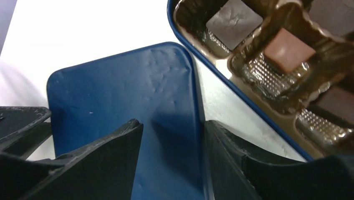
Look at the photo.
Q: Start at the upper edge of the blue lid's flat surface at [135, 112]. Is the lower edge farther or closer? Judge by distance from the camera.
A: farther
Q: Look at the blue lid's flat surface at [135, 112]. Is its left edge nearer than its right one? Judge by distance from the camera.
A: no
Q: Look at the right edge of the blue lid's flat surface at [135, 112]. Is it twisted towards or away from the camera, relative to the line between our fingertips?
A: towards
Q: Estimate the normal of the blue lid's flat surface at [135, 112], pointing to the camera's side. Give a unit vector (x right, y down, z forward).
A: x=-0.38, y=0.09, z=-0.92
